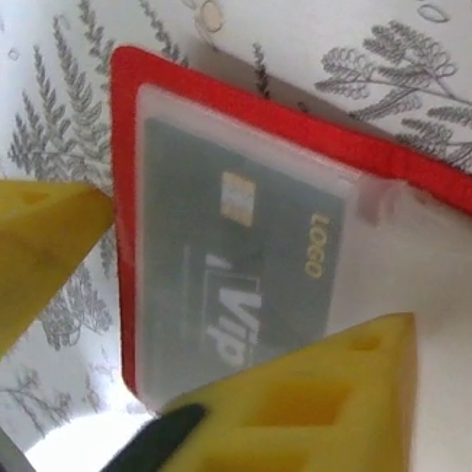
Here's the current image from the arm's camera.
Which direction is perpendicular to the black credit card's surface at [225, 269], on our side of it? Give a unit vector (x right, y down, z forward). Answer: (-0.70, 0.40, -0.59)
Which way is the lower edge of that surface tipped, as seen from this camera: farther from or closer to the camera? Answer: farther
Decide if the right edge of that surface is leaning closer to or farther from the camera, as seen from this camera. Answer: closer
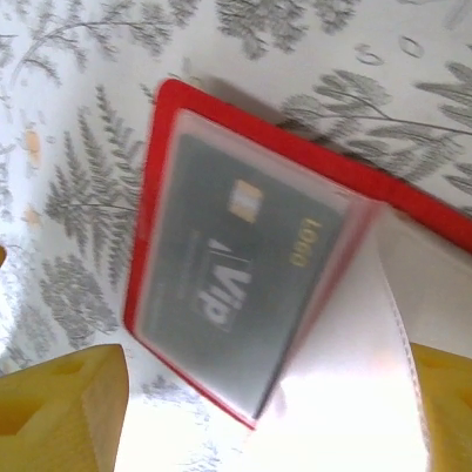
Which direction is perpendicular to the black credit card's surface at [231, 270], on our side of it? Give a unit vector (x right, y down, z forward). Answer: (-0.56, 0.35, -0.75)
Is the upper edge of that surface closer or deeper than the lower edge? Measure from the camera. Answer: closer
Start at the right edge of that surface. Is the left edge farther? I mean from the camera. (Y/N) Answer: Y
